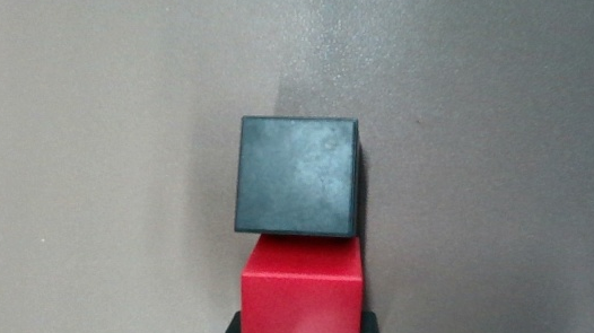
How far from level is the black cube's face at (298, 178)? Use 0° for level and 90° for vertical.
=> 3 deg
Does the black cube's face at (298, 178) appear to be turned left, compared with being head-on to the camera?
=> yes
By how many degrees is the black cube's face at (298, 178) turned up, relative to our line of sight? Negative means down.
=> 3
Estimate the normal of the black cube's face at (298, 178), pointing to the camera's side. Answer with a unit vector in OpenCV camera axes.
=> x=-0.18, y=-0.08, z=-0.98
